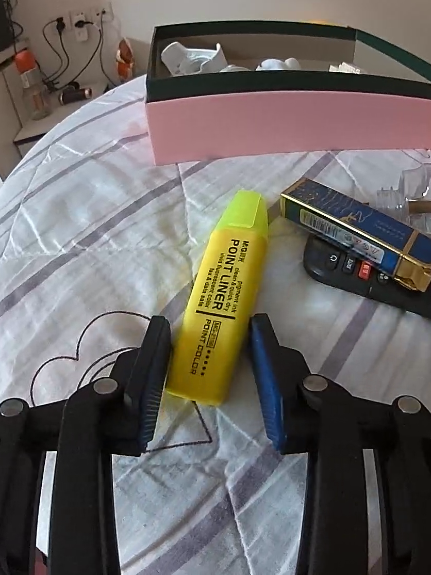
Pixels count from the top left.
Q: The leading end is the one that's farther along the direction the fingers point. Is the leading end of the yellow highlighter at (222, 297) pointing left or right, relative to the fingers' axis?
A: Right
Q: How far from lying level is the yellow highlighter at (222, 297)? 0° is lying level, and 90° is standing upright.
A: 5°
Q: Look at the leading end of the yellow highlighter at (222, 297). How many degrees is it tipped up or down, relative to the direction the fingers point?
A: 38° up
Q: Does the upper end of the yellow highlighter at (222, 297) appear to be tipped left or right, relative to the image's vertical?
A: Right
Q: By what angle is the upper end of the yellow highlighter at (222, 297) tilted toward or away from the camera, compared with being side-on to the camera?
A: 31° away
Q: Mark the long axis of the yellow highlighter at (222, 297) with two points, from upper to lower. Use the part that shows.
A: (252, 190) and (189, 401)
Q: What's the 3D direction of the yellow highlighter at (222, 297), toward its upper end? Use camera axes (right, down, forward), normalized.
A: x=0.26, y=-0.84, z=0.47
